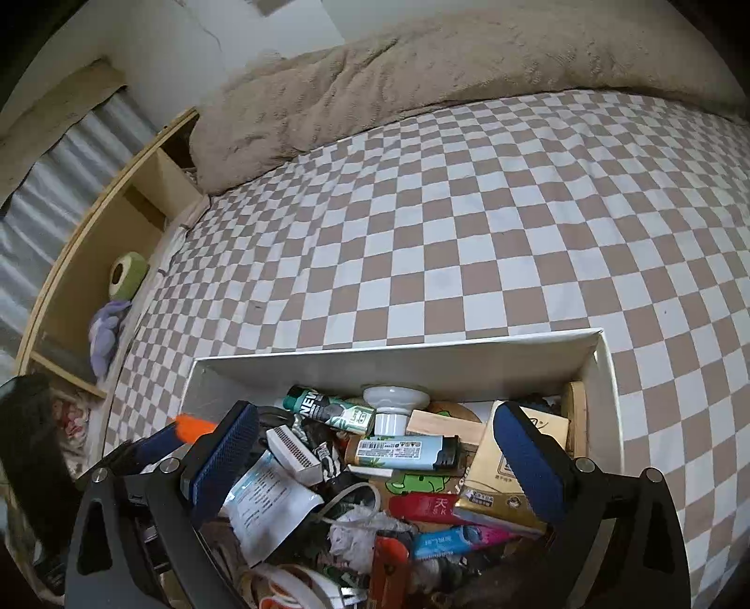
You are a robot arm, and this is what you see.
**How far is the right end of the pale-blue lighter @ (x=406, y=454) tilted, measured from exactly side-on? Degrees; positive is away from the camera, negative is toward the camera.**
-24

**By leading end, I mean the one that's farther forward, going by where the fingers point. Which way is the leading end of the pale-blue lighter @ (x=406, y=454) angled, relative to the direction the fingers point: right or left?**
Left.

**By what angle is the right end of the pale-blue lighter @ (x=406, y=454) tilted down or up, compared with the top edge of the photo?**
2° down.

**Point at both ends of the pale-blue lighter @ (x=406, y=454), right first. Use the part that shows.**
(x=462, y=454) and (x=349, y=450)

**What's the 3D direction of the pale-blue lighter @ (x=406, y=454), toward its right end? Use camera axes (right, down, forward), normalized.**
x=0.87, y=-0.18, z=-0.45

